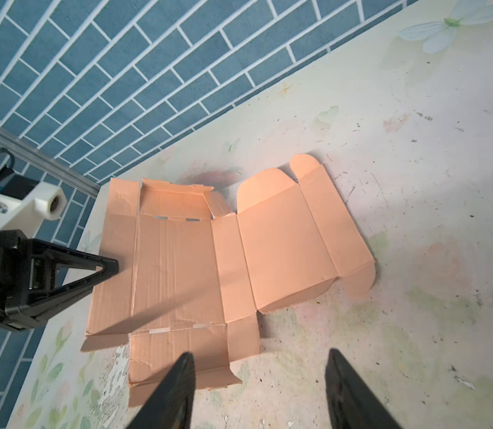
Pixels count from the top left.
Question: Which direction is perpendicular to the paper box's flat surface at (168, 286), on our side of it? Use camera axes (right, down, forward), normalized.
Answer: (0.37, -0.59, -0.72)

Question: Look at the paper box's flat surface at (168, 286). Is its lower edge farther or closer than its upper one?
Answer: Closer.

